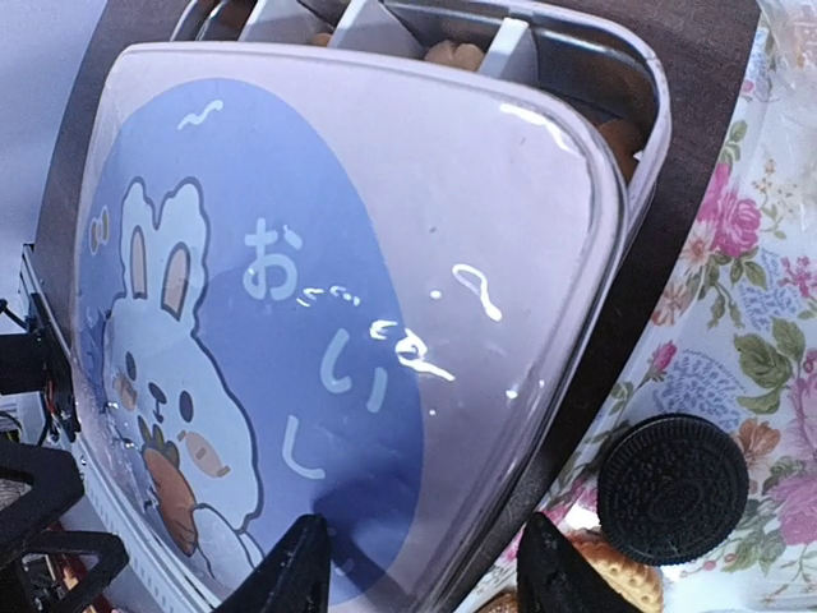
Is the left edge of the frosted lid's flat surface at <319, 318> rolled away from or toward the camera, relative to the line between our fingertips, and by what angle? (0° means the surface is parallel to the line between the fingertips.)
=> away from the camera by 25°
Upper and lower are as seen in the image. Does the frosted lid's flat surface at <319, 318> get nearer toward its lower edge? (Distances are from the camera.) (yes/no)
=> no
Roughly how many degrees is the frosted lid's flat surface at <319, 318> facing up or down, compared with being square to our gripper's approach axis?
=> up by 17°
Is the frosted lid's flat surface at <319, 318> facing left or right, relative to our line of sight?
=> left
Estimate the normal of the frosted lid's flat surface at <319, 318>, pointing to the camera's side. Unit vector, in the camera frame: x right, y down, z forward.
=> [-0.44, 0.12, -0.89]
